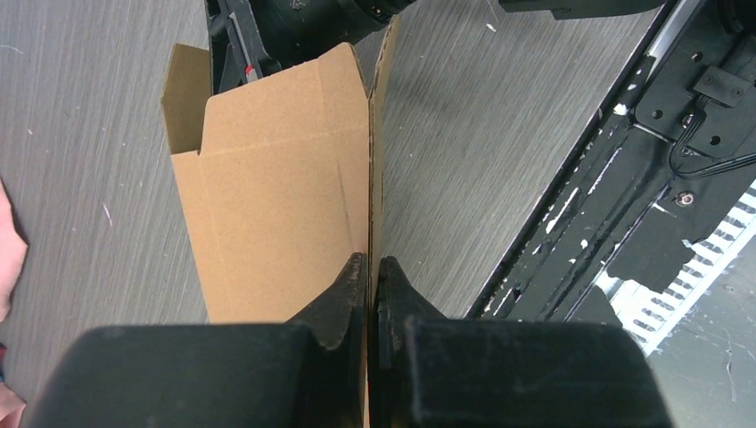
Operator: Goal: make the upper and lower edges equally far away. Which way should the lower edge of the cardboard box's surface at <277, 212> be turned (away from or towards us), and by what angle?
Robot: turn it 8° towards us
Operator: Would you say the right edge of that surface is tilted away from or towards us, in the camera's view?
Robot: towards us
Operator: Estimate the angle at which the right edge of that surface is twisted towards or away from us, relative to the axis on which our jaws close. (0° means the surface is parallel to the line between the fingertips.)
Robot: 21° towards us
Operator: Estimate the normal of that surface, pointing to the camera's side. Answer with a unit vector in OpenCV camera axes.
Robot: (-0.36, 0.12, -0.93)
